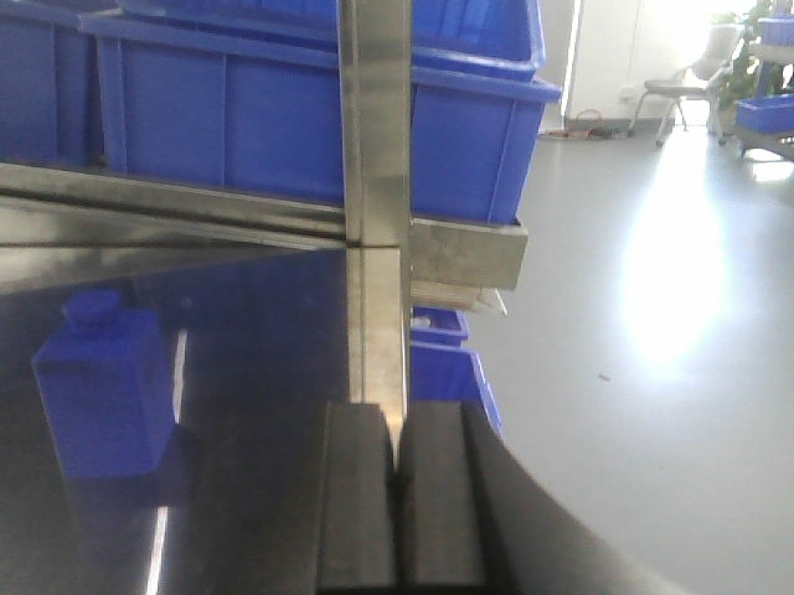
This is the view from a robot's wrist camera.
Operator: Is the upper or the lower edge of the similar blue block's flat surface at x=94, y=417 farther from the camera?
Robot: lower
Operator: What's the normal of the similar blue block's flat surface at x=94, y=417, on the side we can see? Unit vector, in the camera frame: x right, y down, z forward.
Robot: x=0.09, y=0.44, z=-0.89
